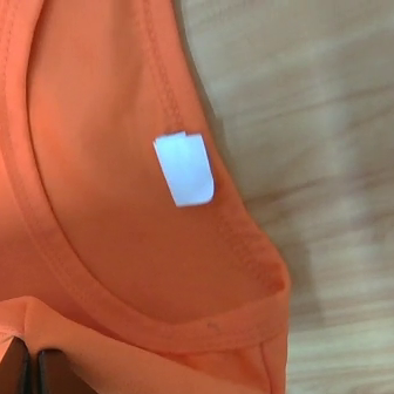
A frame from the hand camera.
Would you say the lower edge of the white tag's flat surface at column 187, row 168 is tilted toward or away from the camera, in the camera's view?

away

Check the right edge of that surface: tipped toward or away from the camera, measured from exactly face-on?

toward

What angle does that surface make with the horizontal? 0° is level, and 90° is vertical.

2°

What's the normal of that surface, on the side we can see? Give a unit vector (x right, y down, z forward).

[-0.21, 0.39, -0.90]

